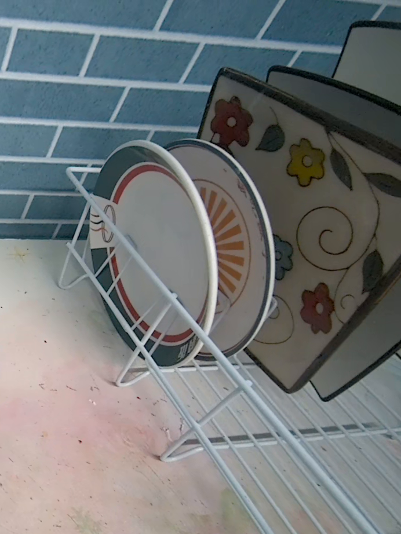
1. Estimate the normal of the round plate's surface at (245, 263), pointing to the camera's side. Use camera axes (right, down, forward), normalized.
x=-0.54, y=0.21, z=-0.82
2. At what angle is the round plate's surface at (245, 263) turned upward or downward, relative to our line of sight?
14 deg down.
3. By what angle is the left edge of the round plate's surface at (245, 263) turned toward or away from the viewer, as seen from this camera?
30 deg away.
